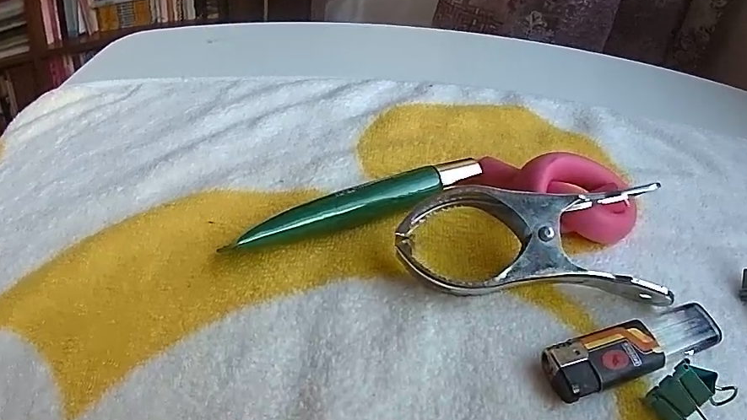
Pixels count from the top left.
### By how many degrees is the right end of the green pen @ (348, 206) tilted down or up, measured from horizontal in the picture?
up by 18°

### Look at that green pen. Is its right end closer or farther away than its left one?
farther away

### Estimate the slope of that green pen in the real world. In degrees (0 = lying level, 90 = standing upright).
0°

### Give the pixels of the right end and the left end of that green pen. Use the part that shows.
(481, 168) and (219, 252)

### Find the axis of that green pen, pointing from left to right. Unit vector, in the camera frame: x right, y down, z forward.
x=0.88, y=-0.27, z=0.39

